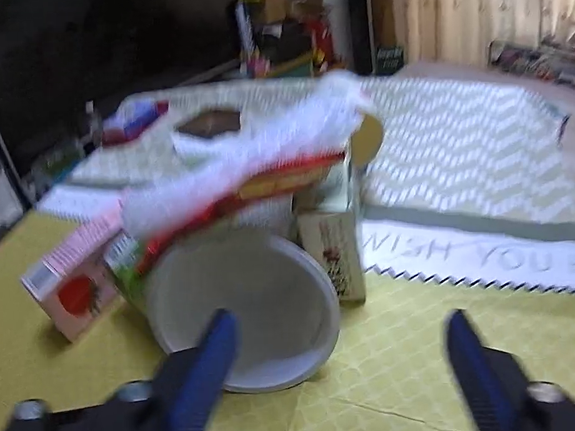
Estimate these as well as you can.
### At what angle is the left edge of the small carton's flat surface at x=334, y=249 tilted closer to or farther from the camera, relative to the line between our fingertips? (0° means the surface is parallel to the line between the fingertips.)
2° closer

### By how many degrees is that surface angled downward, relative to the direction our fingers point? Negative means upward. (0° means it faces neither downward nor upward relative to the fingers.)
23

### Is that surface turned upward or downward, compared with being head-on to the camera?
down

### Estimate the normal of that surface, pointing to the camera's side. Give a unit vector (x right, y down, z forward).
[-0.07, 0.60, -0.79]

